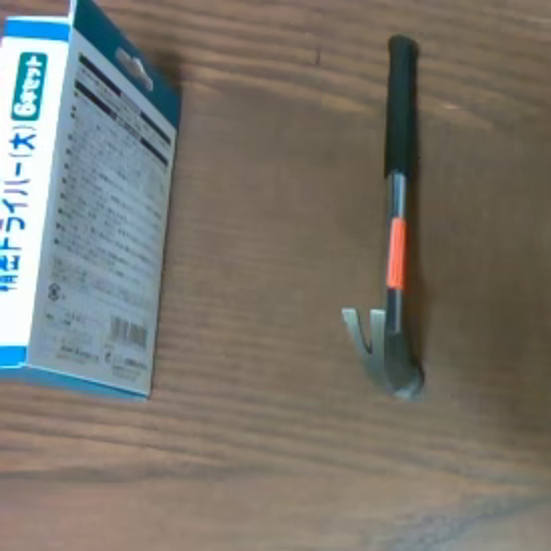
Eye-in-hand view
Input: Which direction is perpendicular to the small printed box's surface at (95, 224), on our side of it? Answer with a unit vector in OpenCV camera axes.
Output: x=0.94, y=-0.02, z=-0.35
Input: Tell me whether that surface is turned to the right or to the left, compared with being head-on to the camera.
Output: Right.
